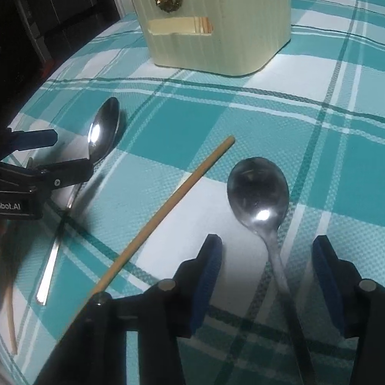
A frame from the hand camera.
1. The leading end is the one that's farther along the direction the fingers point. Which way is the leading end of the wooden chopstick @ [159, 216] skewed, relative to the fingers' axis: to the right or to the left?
to the right
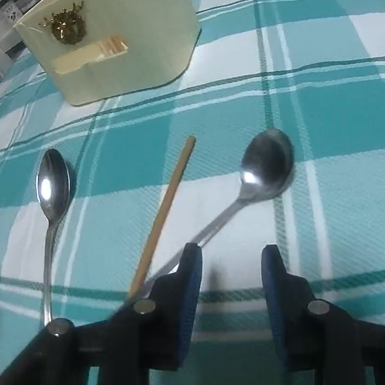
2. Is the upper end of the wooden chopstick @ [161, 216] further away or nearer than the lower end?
further away
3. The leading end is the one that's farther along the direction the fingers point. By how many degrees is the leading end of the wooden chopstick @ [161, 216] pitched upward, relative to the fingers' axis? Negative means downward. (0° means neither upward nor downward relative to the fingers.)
45
